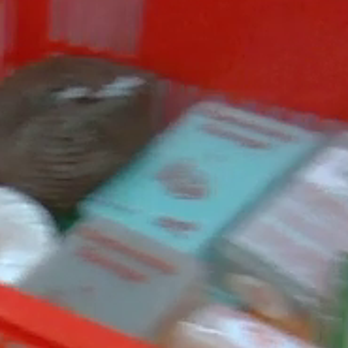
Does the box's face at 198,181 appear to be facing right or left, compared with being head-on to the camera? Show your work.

Normal (right, down, forward): x=0.16, y=-0.73, z=-0.66
Result: right

